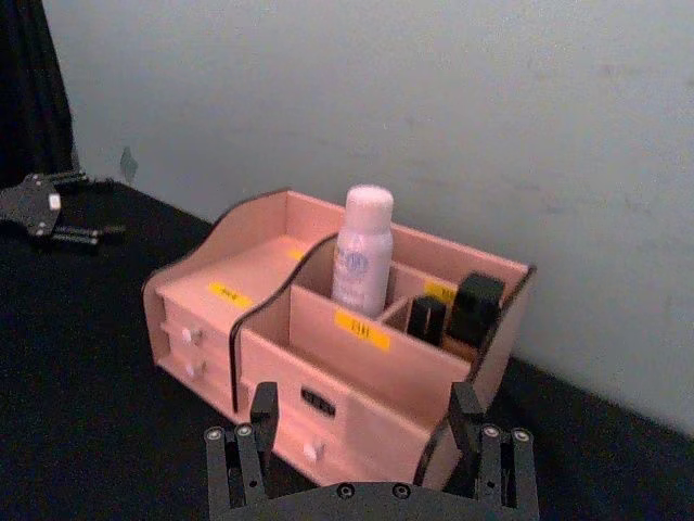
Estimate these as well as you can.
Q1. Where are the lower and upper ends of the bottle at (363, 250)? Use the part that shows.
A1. (354, 315) and (373, 185)

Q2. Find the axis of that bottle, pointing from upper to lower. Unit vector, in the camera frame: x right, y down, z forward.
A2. x=-0.12, y=0.92, z=0.37

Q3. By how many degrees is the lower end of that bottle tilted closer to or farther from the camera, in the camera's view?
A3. farther by 21°

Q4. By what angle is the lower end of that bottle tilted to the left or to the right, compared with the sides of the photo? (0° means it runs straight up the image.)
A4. left by 8°

